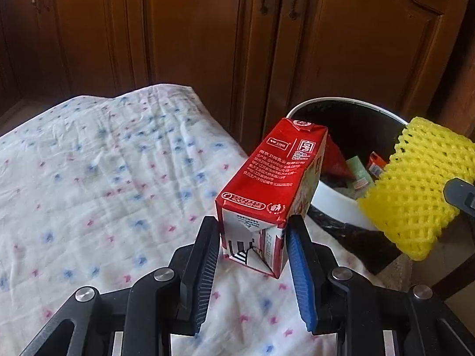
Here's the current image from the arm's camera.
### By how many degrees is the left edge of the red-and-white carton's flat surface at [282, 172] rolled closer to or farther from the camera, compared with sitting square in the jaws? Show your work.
Normal (right, down, forward): (-0.02, -0.70, -0.72)
Line between the fingertips: (1.00, 0.01, -0.04)
Result: 0 degrees.

